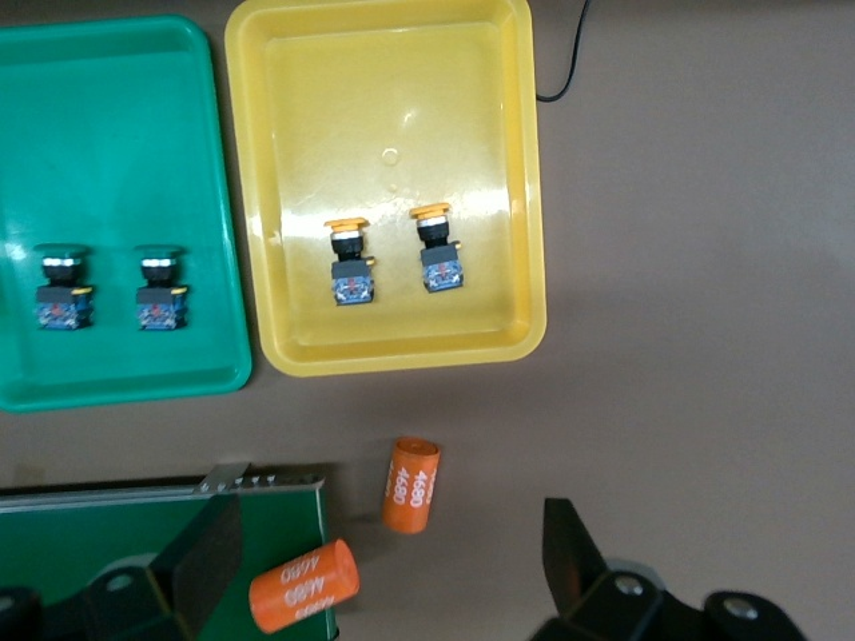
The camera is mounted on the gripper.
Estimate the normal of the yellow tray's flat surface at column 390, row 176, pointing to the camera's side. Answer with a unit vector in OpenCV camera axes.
x=0.02, y=0.15, z=-0.99
